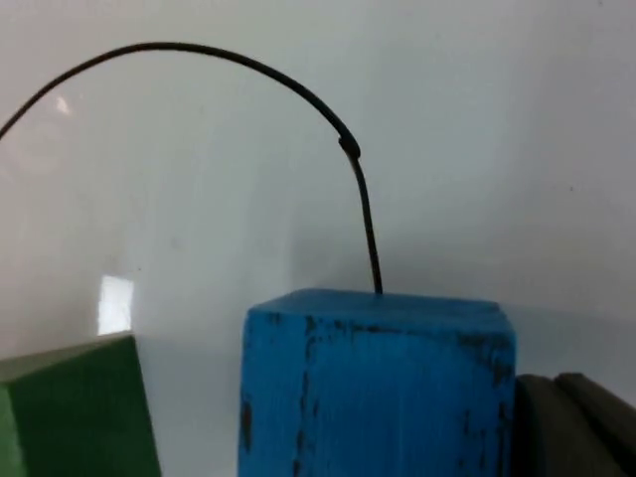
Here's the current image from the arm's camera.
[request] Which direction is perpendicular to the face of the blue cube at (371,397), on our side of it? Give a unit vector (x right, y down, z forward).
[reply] x=-0.28, y=-0.09, z=-0.95
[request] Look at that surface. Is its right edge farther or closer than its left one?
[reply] closer
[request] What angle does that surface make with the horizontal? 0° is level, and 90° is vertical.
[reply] 6°
